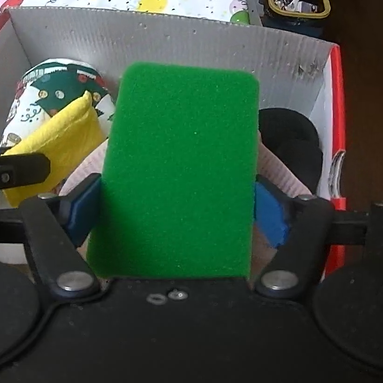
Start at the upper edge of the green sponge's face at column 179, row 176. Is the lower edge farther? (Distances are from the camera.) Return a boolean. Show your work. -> Normal (right, down, forward): [0.02, -0.16, -0.99]
Result: False
